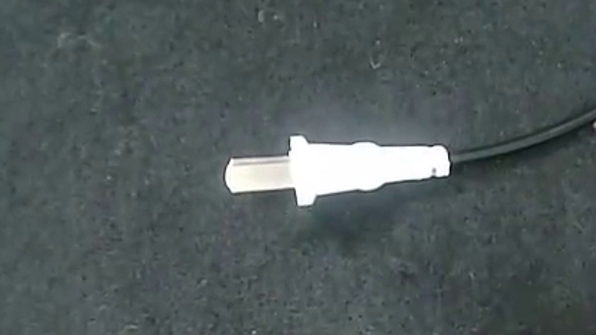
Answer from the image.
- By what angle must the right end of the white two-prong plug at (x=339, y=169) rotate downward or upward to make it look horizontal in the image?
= Turn it down by 4°
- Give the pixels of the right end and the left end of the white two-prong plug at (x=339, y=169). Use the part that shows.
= (x=451, y=160) and (x=223, y=177)
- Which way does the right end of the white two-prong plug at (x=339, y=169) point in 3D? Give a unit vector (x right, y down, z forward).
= x=0.99, y=-0.09, z=-0.05
